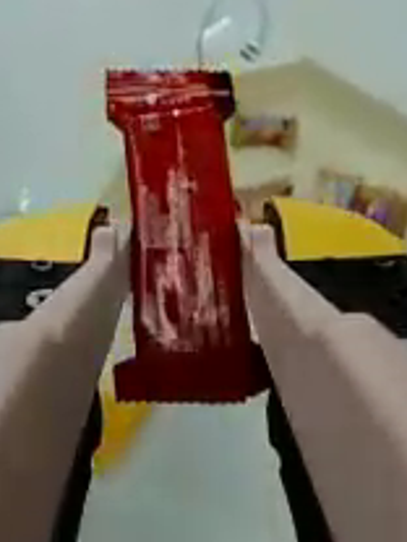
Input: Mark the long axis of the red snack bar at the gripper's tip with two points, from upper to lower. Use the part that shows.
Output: (174,67) and (196,405)
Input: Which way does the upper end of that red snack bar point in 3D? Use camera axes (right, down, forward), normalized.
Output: (-0.08, -0.91, 0.41)
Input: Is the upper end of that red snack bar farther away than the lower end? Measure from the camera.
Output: Yes.
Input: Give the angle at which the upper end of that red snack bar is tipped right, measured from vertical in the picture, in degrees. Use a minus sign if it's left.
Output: -4
